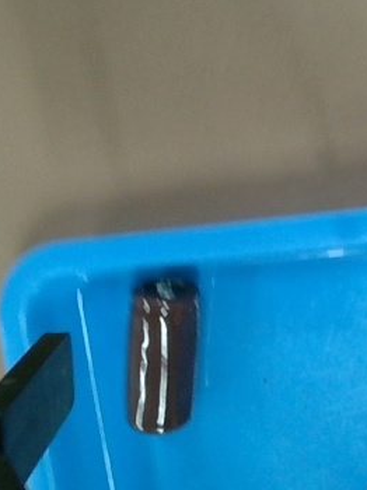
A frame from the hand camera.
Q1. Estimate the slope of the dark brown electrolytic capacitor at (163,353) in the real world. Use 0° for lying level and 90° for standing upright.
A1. 3°

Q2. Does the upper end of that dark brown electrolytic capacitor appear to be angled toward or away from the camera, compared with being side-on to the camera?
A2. toward

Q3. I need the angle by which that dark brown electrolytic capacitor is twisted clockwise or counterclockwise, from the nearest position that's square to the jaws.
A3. clockwise by 5°

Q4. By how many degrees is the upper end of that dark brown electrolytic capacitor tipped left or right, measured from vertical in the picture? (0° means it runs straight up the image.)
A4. right by 3°

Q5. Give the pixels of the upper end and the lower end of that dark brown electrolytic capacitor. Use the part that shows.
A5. (167,280) and (159,432)

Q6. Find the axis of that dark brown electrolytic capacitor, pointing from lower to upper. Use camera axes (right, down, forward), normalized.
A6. (0.05, -0.98, -0.20)

